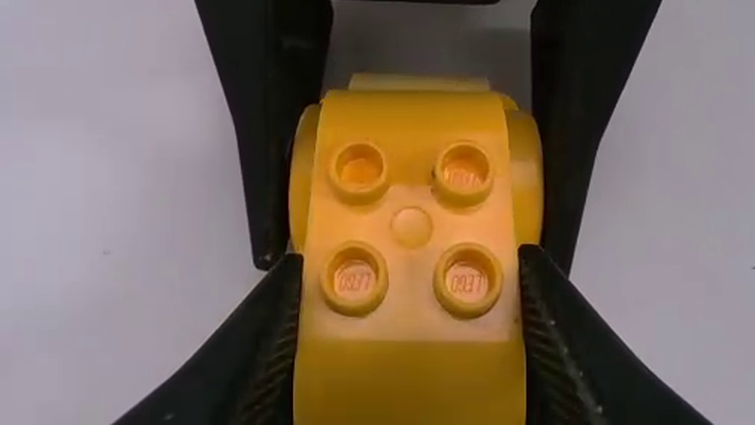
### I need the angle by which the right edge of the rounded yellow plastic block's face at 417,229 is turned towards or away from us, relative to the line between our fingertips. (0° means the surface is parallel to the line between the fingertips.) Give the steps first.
Normal (right, down, forward): [-0.05, -0.33, -0.94]
Line between the fingertips: [1.00, 0.00, -0.05]
Result: 0°

